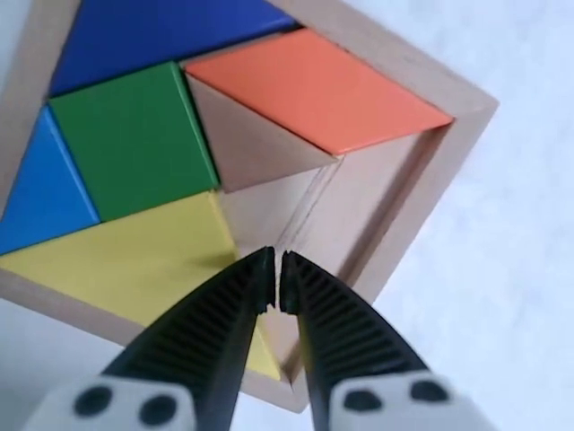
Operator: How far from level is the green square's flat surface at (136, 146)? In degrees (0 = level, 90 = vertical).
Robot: 4 degrees.
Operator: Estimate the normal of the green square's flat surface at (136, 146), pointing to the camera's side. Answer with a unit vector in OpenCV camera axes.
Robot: (0.04, 0.28, -0.96)
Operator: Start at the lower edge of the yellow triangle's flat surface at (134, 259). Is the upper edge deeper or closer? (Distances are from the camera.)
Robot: Closer.
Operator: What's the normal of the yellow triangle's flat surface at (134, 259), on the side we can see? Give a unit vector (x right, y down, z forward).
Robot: (0.06, 0.29, -0.96)
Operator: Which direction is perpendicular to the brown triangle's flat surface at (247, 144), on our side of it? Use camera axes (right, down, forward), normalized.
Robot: (0.05, 0.30, -0.95)
